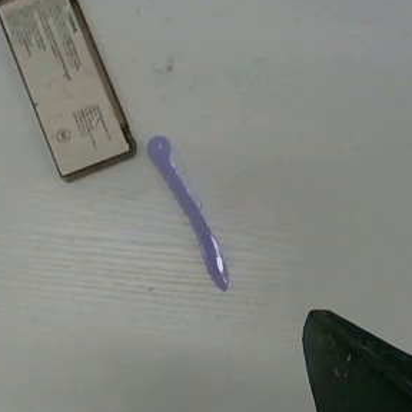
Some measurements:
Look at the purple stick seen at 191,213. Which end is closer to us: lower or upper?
lower

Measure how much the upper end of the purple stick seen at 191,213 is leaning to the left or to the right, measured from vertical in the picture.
left by 28 degrees

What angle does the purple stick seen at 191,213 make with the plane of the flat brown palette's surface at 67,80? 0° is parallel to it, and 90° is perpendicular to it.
0 degrees

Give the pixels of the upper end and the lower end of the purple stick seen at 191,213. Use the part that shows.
152,137 and 231,288

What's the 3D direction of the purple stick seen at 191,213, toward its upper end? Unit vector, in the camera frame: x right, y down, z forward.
x=-0.46, y=-0.87, z=0.14

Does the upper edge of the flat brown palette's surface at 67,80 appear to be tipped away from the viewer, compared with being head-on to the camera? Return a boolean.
true

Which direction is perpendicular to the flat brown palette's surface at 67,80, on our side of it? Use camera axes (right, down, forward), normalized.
x=0.07, y=-0.20, z=-0.98

